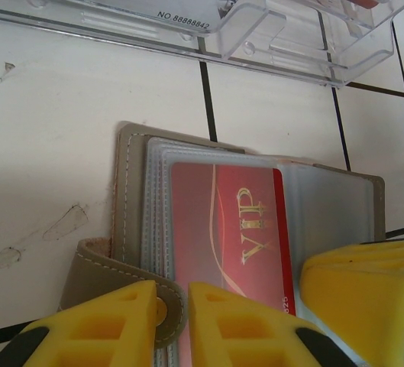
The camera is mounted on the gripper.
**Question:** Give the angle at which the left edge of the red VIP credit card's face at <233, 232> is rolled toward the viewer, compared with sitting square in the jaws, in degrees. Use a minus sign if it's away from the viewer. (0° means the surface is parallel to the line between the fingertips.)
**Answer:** 27

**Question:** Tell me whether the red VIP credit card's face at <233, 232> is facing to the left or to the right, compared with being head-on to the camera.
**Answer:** to the right

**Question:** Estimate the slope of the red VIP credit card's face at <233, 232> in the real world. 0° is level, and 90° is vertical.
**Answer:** 2°

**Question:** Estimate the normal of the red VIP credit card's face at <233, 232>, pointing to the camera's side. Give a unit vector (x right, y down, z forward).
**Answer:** (0.54, -0.17, -0.83)

